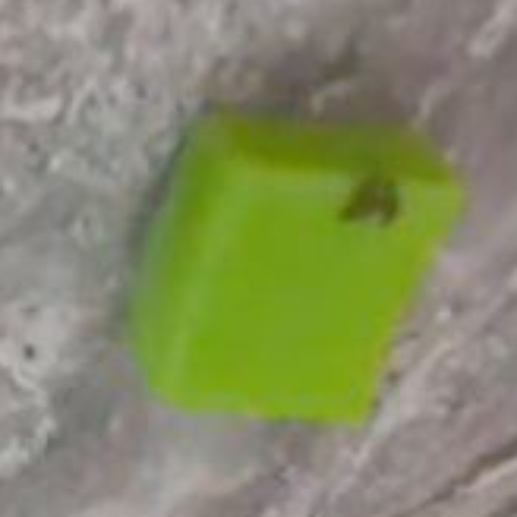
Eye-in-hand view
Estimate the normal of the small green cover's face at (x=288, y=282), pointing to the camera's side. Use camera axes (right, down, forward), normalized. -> [0.32, 0.55, -0.77]
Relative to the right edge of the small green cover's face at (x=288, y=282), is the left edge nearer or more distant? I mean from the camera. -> nearer
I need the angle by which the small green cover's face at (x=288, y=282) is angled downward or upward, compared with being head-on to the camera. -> 36 degrees downward
